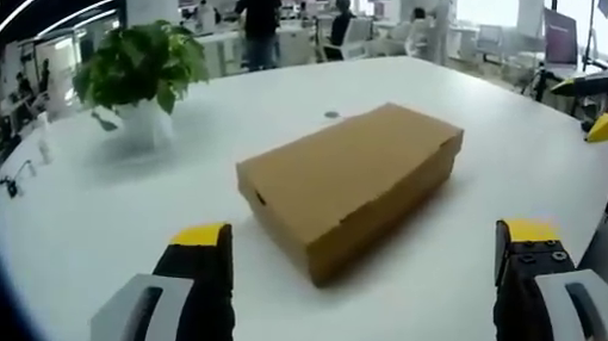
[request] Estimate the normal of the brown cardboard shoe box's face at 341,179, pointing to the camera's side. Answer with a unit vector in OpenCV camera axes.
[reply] x=-0.10, y=-0.80, z=-0.60
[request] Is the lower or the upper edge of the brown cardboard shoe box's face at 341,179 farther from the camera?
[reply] Upper
